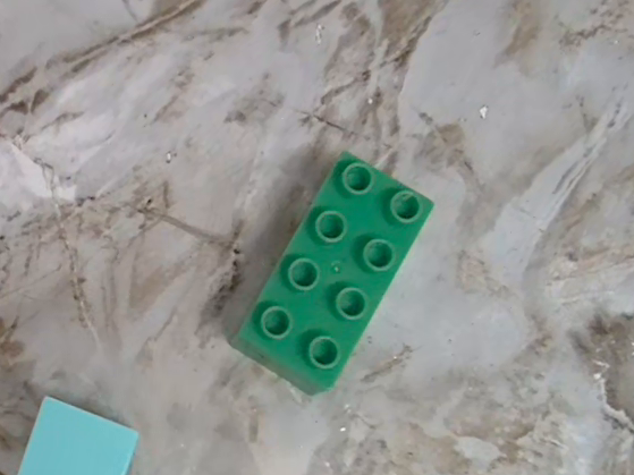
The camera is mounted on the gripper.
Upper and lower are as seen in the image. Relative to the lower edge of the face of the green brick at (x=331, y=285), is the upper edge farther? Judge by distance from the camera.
Yes.
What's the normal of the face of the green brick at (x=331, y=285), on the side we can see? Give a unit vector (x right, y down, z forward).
[0.18, -0.29, -0.94]
